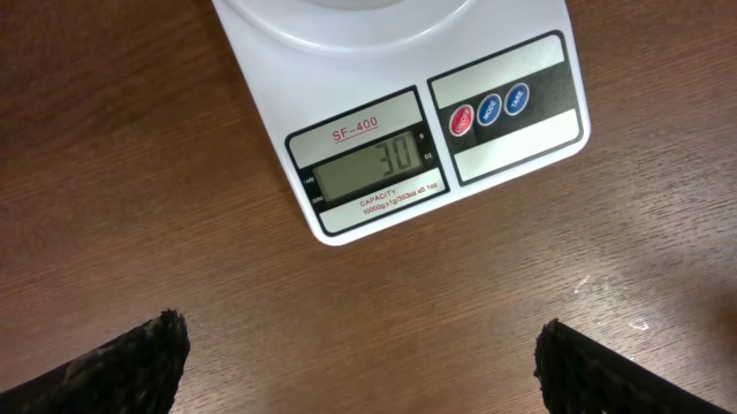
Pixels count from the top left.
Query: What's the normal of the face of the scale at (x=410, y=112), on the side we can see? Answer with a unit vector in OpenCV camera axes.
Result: (0.07, 0.25, -0.97)
